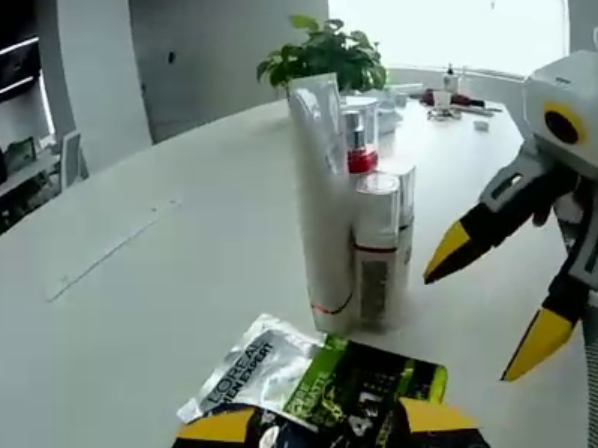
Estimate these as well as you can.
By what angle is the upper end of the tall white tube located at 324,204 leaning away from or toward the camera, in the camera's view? 31° toward
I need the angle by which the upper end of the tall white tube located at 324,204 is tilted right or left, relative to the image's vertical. 5° left
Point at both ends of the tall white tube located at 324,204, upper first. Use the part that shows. 312,75 and 336,333
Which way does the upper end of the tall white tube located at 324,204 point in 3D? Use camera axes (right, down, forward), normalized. x=-0.12, y=-0.87, z=-0.48
